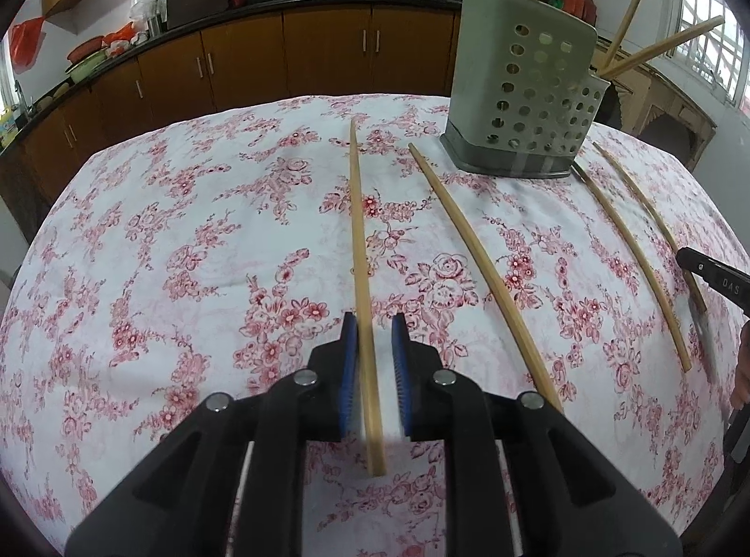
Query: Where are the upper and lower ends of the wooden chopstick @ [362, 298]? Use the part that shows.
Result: [352, 119] and [377, 476]
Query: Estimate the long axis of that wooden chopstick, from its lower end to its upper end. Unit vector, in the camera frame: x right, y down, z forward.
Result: [-0.08, -0.82, 0.56]
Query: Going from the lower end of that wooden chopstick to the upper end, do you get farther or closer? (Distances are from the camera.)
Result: Farther.
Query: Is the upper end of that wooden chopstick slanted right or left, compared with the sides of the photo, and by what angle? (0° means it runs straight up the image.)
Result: 4 deg left.
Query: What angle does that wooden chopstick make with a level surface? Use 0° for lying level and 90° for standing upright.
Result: 1 deg.
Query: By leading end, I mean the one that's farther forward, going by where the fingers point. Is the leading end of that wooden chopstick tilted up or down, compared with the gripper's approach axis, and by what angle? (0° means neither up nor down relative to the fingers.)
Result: 36 deg up.
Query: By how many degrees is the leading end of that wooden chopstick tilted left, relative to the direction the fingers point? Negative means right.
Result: 6
